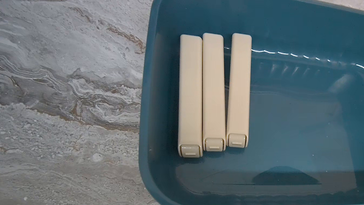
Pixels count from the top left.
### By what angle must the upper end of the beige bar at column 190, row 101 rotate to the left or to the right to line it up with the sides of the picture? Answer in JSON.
{"turn": "left", "degrees": 1}

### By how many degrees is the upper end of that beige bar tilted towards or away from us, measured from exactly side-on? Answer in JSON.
{"direction": "away", "degrees": 29}

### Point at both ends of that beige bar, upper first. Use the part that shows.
column 191, row 34 and column 189, row 157

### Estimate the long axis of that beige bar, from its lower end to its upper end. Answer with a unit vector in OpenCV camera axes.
x=0.06, y=-0.90, z=0.44

